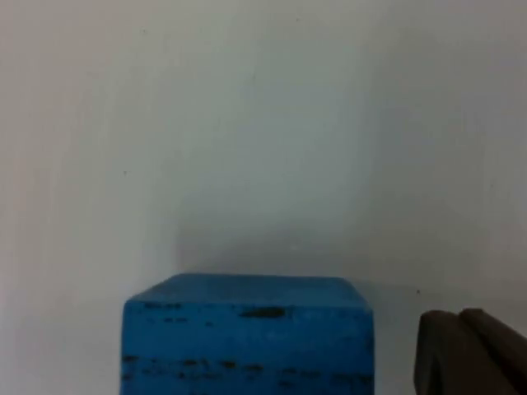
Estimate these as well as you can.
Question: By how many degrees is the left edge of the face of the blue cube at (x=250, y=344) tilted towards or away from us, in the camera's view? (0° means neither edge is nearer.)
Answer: 6° away

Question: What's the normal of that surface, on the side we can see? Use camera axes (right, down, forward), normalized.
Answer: (-0.08, -0.10, -0.99)

